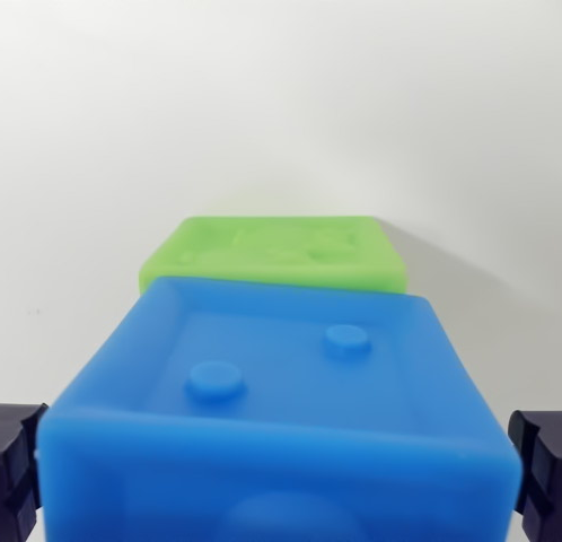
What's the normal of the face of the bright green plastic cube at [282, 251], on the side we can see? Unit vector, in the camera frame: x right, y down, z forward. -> x=0.00, y=-0.95, z=-0.32
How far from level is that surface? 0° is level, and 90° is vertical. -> 88°.
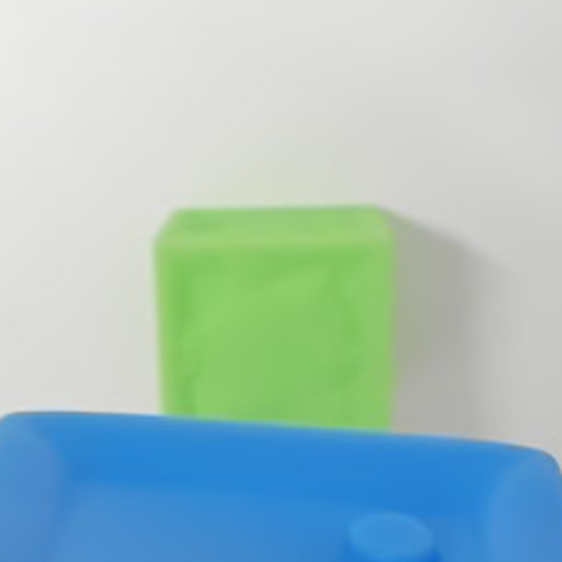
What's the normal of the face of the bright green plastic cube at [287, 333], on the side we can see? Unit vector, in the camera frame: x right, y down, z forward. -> x=0.00, y=0.21, z=-0.98
